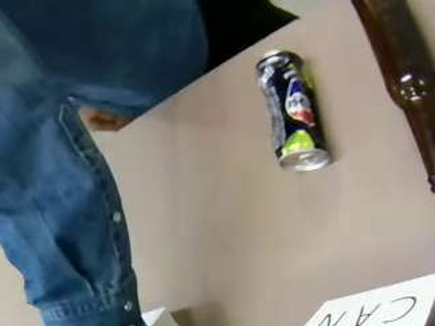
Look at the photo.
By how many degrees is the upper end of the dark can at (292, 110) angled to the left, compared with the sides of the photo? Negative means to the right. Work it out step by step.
Ends: upper (278, 50); lower (304, 171)
Result: 12
